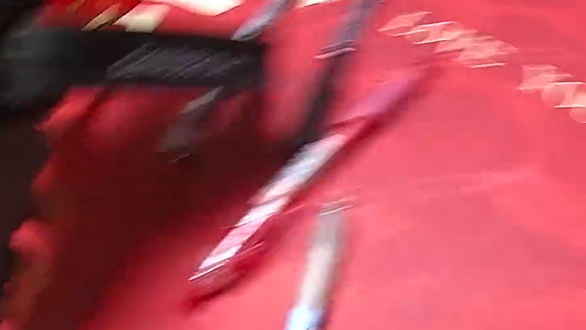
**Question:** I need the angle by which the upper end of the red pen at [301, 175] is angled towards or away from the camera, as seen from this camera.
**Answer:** 23 deg away

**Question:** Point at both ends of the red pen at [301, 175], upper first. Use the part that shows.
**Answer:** [417, 64] and [194, 296]

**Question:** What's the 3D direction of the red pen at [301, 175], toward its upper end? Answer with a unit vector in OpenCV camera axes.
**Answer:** x=0.67, y=-0.66, z=0.34

